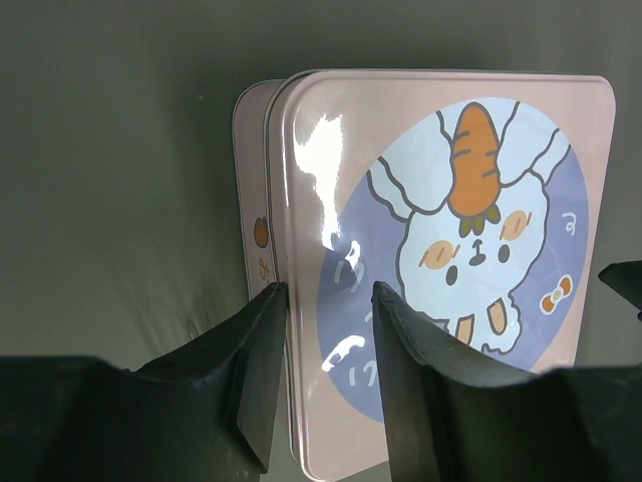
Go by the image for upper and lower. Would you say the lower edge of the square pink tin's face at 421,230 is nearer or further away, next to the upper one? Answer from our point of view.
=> Further away.
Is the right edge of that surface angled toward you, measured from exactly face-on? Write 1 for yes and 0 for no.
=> 0
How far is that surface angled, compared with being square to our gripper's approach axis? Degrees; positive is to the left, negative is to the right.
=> -30
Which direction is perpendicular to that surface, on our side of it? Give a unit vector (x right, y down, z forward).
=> (0.41, 0.27, -0.87)
